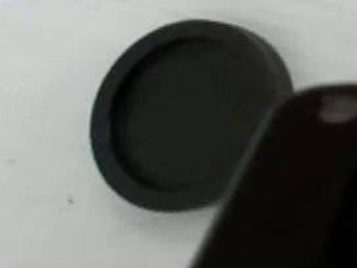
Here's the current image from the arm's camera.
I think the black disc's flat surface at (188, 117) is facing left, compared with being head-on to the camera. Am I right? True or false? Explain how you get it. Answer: Normal (right, down, forward): x=-0.48, y=-0.06, z=-0.87
Result: True.
